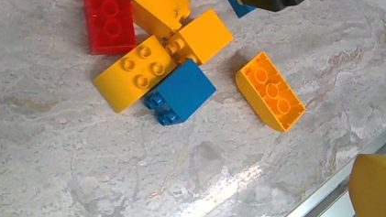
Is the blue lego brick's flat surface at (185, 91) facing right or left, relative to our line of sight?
right

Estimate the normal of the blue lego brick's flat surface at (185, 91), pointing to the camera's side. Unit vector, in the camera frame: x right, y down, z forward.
[0.42, -0.11, -0.90]

